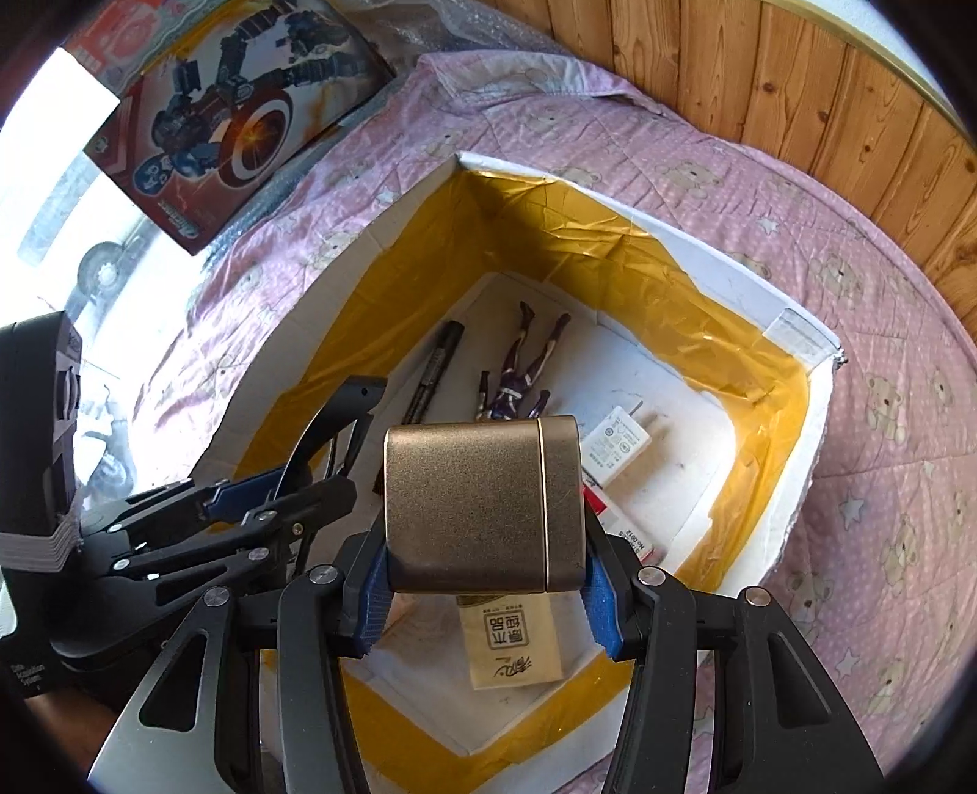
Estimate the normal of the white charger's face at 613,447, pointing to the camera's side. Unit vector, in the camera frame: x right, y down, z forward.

x=-0.25, y=-0.30, z=-0.92

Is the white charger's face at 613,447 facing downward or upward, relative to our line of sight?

Up

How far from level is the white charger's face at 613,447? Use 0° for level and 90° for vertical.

3 degrees

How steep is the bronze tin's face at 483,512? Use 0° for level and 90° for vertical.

8 degrees

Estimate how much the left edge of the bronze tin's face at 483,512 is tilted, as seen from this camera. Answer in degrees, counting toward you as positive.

-7

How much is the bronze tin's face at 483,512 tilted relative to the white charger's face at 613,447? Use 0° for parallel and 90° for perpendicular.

9 degrees

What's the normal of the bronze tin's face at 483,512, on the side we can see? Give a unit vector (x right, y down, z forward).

x=-0.10, y=-0.25, z=-0.96

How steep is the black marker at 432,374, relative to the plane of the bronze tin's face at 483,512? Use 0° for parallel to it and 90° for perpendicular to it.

3 degrees

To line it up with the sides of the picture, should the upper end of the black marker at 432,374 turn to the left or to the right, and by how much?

Turn it left by 24 degrees

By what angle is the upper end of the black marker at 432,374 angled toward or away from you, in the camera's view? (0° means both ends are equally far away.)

Away by 15 degrees

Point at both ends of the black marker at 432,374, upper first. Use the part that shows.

457,321 and 409,427

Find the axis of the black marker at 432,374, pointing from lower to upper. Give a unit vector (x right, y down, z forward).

x=0.37, y=-0.90, z=0.25

